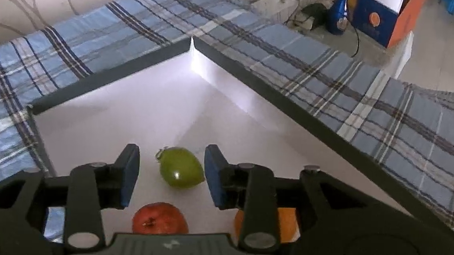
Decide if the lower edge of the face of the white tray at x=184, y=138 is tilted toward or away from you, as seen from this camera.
Toward me.
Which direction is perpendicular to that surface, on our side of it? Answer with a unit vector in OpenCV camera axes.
(0.12, -0.65, -0.75)
